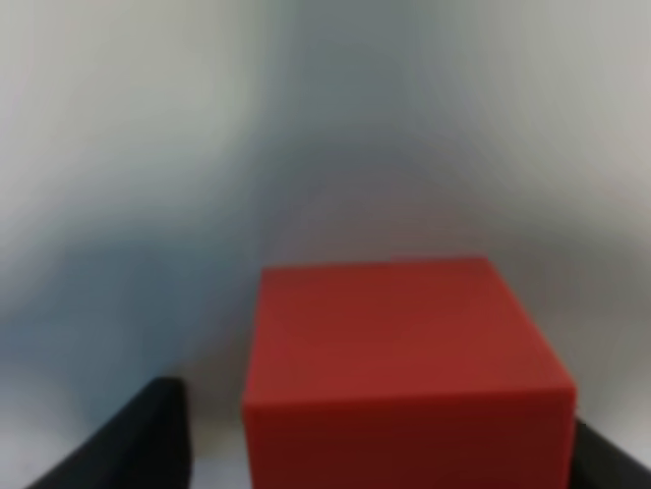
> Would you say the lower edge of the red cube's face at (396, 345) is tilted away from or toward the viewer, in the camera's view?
toward
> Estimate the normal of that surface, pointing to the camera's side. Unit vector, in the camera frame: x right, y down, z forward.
(-0.02, -0.88, -0.47)
